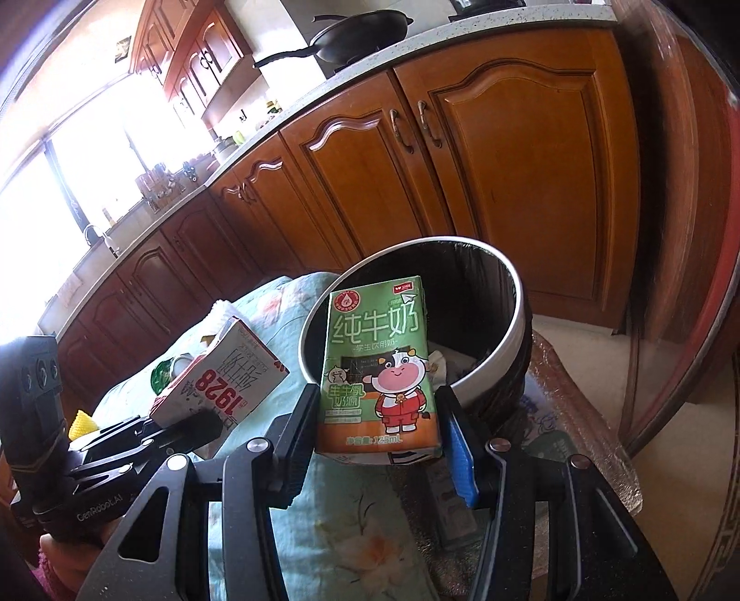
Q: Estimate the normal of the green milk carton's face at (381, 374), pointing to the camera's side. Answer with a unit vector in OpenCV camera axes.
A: (-0.34, -0.65, -0.68)
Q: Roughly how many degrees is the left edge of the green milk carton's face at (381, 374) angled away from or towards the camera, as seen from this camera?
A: away by 20°
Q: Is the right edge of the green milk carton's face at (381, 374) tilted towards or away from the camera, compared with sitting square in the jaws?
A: towards
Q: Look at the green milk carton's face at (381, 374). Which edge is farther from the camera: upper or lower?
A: upper
